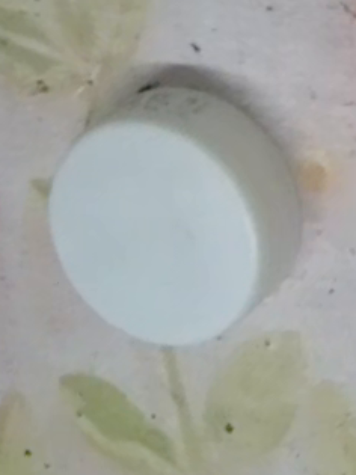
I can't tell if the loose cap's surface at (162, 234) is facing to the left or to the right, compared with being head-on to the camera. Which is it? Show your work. Normal (right, down, forward): x=-0.54, y=0.43, z=-0.72
Result: To the left.
